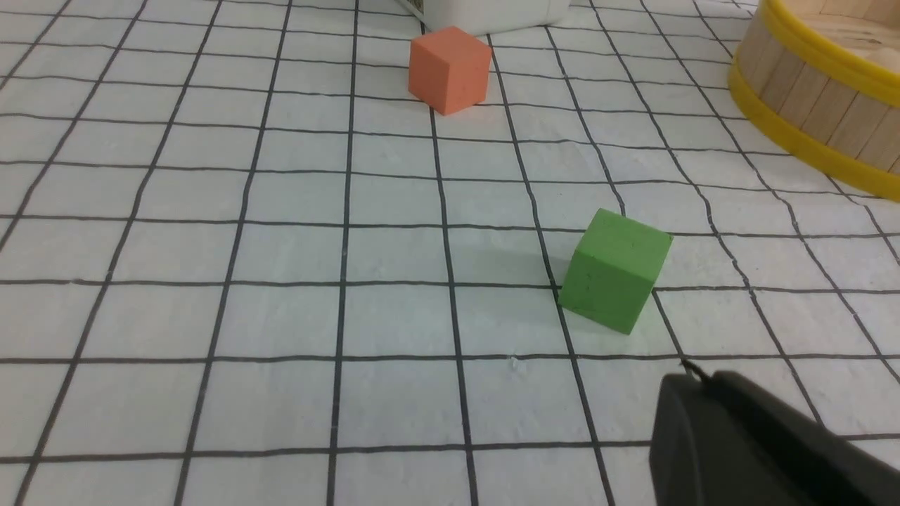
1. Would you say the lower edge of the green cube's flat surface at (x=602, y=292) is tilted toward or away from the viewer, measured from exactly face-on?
Away.
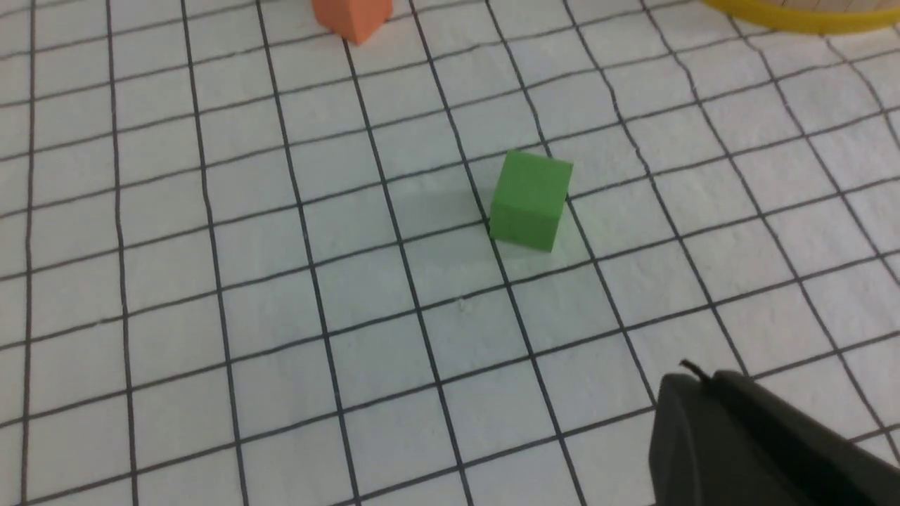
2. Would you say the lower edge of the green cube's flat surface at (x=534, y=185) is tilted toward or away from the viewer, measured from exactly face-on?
Toward.
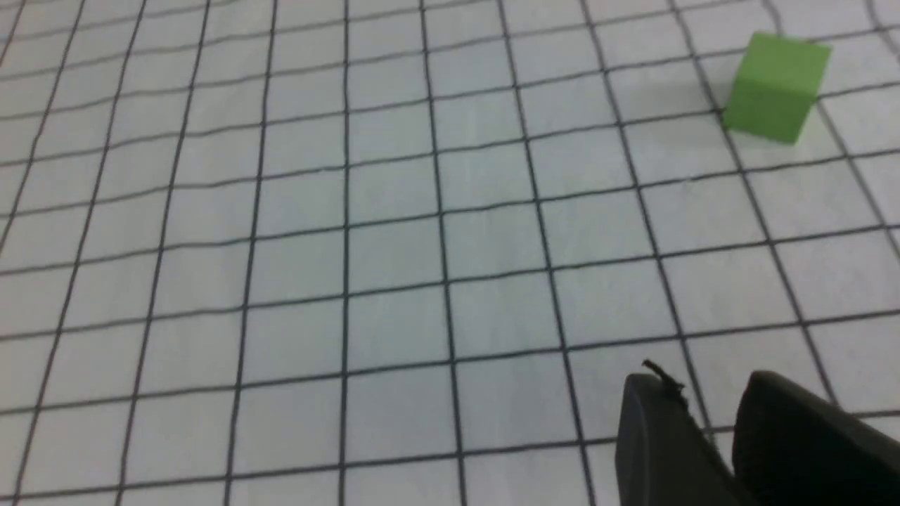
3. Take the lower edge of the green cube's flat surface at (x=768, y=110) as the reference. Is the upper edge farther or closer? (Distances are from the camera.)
Closer.
